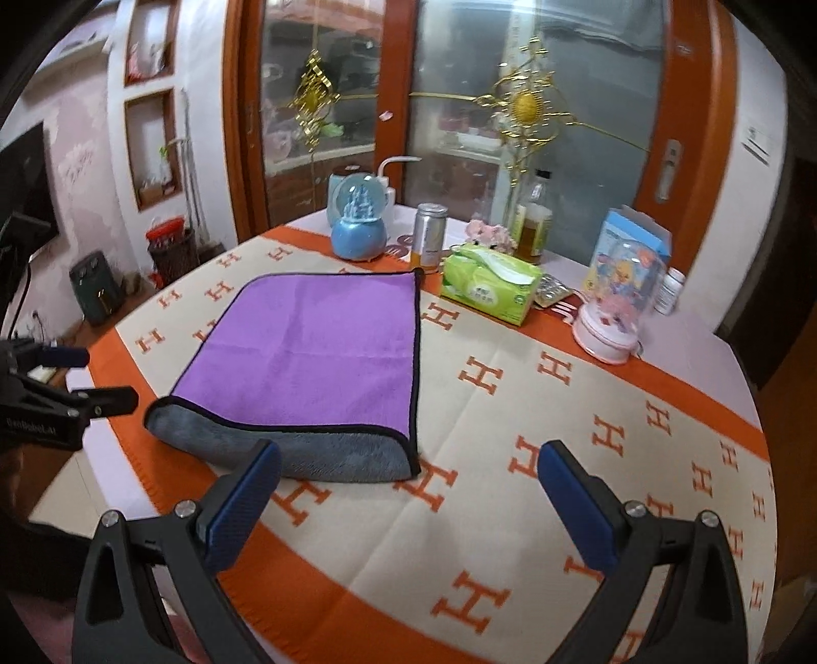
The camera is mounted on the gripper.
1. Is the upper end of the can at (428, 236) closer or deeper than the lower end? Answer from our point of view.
Closer
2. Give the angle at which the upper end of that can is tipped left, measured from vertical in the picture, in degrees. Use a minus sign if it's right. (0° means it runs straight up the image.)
-10
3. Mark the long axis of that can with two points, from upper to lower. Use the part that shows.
(433, 203) and (422, 270)
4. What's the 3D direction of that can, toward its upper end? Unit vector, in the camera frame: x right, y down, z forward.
[0.13, -0.83, -0.54]
